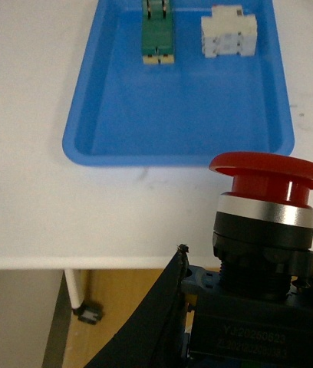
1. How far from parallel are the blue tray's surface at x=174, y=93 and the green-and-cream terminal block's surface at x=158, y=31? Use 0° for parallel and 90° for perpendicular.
5 degrees
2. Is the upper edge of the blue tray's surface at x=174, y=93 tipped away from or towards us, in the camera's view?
away from us
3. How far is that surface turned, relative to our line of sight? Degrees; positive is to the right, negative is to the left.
-7
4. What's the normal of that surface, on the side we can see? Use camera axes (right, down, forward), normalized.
(-0.16, -0.44, -0.89)
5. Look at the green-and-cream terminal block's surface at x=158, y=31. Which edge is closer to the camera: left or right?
the right edge
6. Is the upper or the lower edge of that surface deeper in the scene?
the upper edge
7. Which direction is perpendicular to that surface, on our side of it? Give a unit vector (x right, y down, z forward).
(-0.18, -0.36, -0.91)
